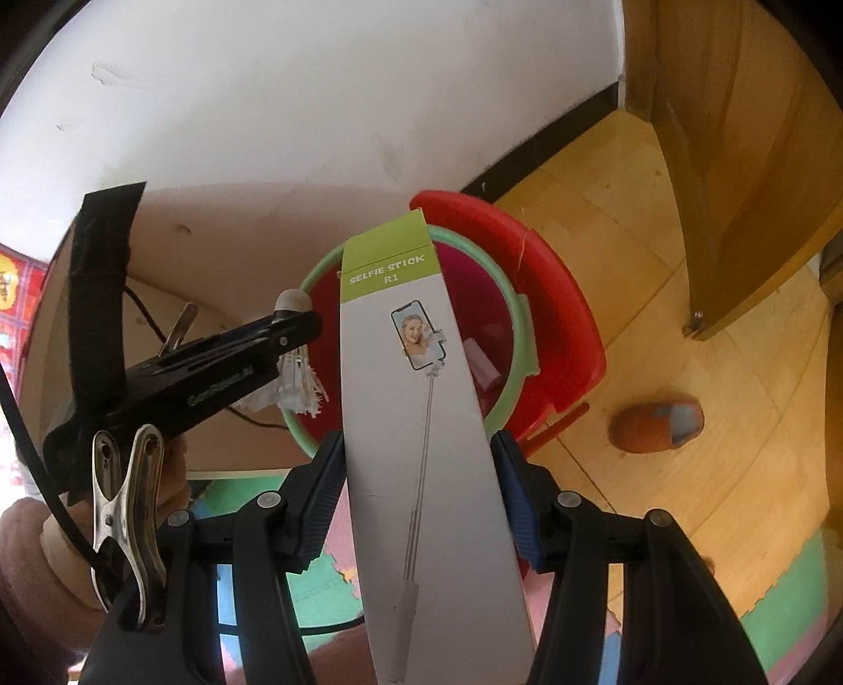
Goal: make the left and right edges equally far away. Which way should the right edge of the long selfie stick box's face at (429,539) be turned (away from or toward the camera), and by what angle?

turn it away from the camera by 11°

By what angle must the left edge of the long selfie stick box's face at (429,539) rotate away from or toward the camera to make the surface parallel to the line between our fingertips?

turn it toward the camera by 12°

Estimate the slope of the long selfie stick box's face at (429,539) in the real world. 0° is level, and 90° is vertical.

27°

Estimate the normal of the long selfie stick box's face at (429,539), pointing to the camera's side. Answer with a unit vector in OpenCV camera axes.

[-0.21, -0.65, -0.73]

